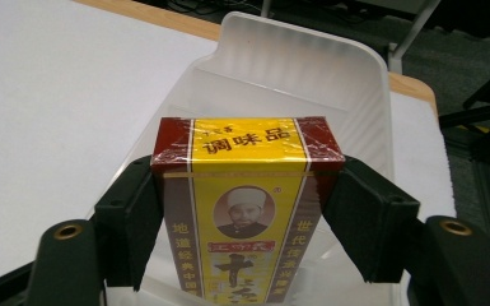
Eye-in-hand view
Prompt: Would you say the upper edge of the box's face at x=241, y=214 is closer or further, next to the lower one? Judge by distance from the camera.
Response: Closer.

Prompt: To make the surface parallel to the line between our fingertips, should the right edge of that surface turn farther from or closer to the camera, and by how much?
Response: 0°.

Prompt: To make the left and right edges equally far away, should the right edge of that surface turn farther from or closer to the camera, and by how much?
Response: Turn it 6° closer to the camera.

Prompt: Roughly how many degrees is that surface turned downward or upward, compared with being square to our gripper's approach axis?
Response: 19° down.

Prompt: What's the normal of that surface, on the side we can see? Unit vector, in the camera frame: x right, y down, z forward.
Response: [0.08, 0.60, -0.80]

